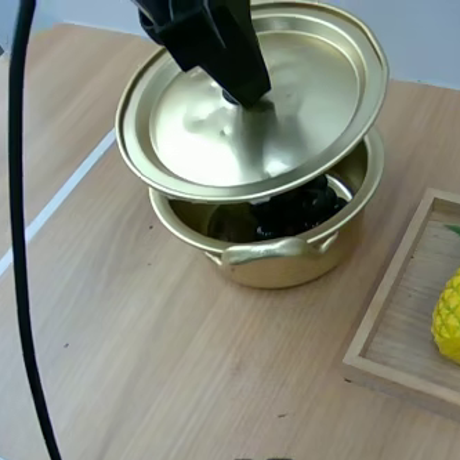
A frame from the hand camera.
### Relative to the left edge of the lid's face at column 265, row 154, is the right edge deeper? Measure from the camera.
no

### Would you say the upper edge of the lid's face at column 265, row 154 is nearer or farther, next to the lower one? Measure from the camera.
farther

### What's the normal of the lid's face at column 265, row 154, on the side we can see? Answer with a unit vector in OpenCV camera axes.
x=-0.28, y=-0.59, z=-0.76

